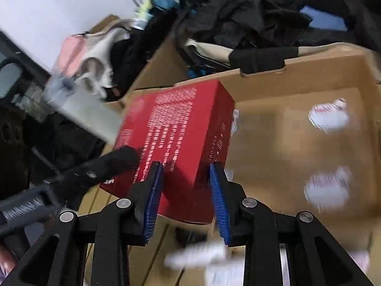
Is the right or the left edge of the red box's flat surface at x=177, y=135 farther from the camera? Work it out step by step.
Normal (right, down, forward): (-0.50, -0.35, -0.79)
Result: left
